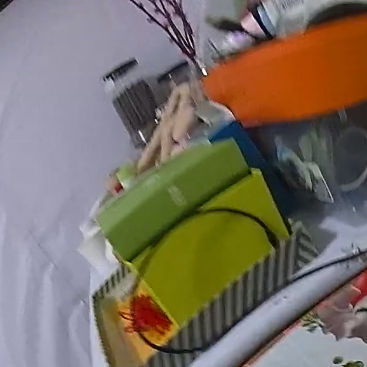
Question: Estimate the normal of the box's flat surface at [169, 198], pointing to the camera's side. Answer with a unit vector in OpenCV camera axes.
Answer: [0.10, -0.17, -0.98]

